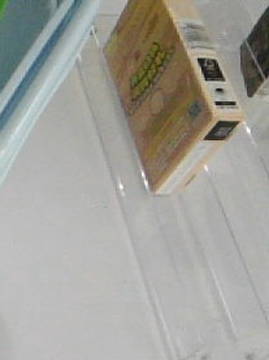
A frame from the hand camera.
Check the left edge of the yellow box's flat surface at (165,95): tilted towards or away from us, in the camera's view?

Away from us

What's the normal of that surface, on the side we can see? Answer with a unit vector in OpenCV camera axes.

[-0.86, -0.03, -0.51]

